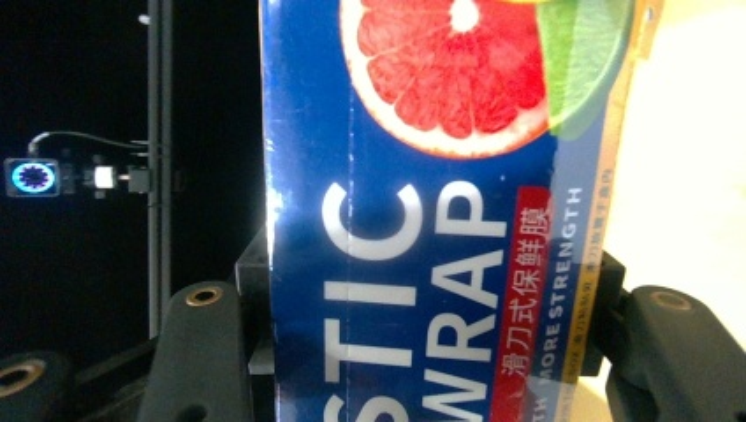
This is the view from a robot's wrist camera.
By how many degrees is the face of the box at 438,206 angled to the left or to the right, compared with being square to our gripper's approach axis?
left by 6 degrees
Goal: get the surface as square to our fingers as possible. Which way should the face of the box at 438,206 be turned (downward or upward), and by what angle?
turn it down by 3 degrees
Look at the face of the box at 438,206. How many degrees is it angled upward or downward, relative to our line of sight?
down by 15 degrees
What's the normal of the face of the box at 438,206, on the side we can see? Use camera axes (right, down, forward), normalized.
[-0.10, 0.26, -0.96]
